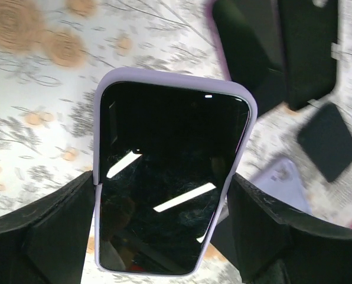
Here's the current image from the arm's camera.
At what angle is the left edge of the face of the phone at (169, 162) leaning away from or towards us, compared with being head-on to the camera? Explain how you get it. Normal (right, down, forward): (0.05, 0.49, -0.87)
Result: 2° towards
